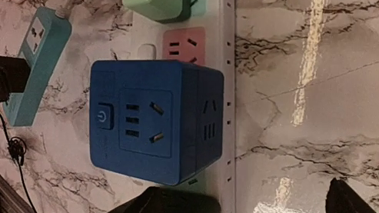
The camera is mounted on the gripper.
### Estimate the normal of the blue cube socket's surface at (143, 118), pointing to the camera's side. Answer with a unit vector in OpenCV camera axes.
(-0.42, 0.04, -0.90)

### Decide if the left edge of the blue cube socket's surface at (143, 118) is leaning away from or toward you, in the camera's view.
Away.

